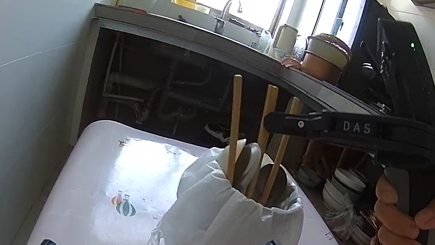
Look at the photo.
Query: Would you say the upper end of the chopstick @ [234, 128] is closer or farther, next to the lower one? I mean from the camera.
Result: Closer
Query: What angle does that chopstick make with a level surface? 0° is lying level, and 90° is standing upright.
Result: 72 deg
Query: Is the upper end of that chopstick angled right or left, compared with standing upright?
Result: Left
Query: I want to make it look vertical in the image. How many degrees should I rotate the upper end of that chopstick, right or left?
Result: Turn it 5 deg left
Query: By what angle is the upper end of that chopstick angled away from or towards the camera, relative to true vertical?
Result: 2 deg away from the camera
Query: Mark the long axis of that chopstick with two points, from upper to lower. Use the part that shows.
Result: [238, 74] and [228, 182]
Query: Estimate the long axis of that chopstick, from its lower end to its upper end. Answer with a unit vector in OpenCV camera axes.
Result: [0.07, -0.98, -0.21]
